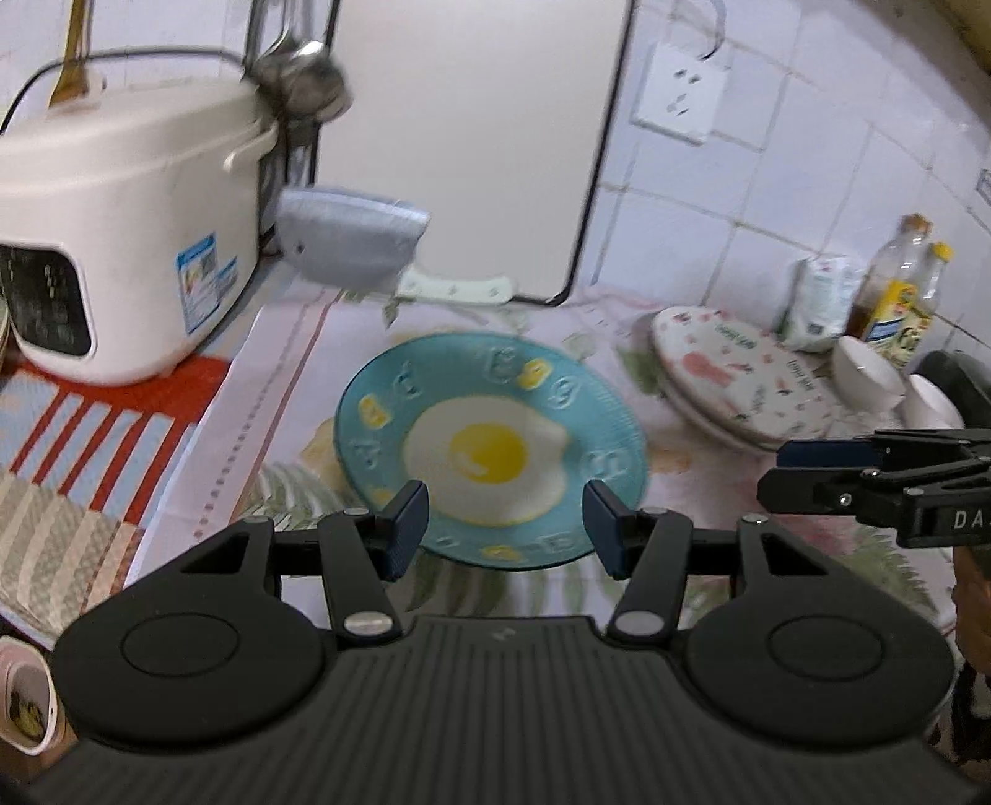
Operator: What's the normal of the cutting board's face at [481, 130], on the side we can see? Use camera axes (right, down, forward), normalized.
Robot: x=0.03, y=0.56, z=-0.83
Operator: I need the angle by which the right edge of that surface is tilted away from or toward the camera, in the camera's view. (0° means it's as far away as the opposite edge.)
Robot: 0 degrees
